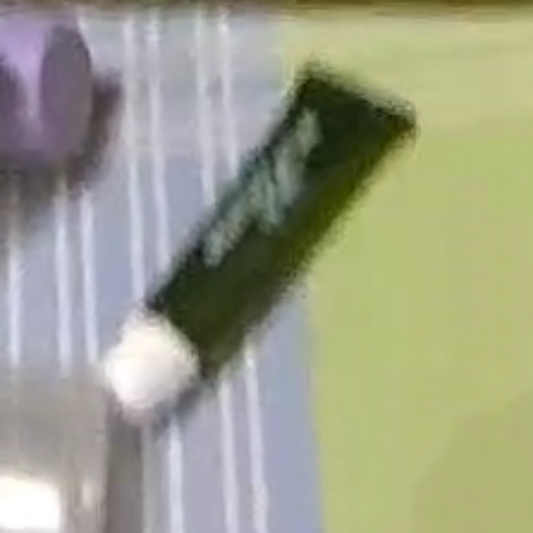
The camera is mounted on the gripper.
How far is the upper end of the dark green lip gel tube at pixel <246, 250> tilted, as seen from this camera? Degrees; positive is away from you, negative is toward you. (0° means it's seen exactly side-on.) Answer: 26
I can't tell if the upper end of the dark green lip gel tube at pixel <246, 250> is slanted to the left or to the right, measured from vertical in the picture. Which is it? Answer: right
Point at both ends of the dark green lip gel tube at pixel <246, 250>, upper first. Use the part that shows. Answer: <365, 83> and <123, 415>
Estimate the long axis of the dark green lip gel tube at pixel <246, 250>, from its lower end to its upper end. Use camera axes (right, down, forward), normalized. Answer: x=0.52, y=-0.74, z=0.43
